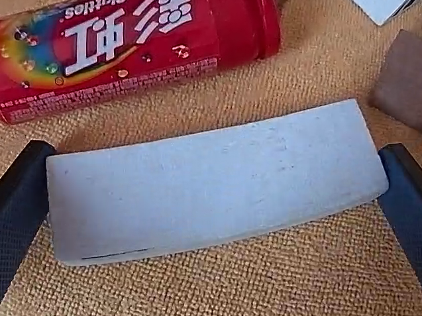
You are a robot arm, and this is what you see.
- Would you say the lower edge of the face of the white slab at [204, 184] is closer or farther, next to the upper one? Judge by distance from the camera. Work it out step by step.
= Normal (right, down, forward): [0.01, -0.31, -0.95]
Result: closer
